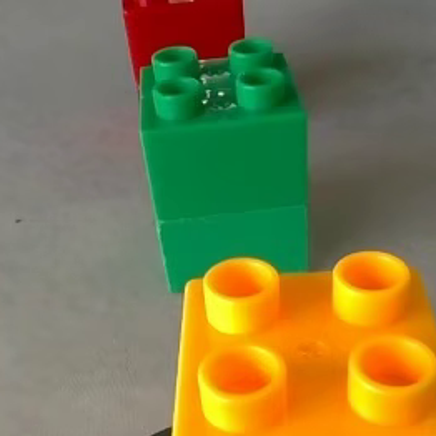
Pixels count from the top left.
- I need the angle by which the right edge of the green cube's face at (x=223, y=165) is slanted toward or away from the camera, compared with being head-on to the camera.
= away from the camera by 4 degrees
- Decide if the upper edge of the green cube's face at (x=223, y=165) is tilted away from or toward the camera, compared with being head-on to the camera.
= toward the camera
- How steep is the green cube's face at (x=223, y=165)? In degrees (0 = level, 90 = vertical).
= 89 degrees
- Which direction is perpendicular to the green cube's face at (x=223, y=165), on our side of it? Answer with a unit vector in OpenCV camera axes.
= [0.06, 0.51, -0.86]
